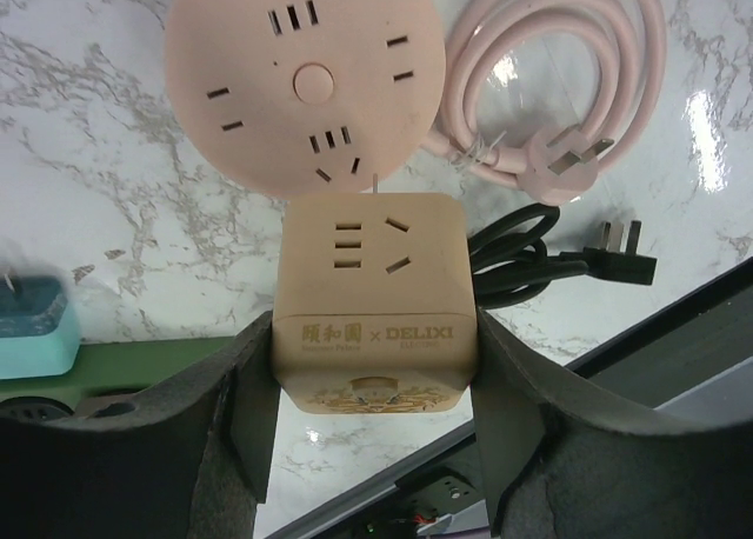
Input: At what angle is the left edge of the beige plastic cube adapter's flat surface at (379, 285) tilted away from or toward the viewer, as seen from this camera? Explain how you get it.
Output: Normal (right, down, forward): [-0.02, -0.48, -0.88]
Result: 1 degree away
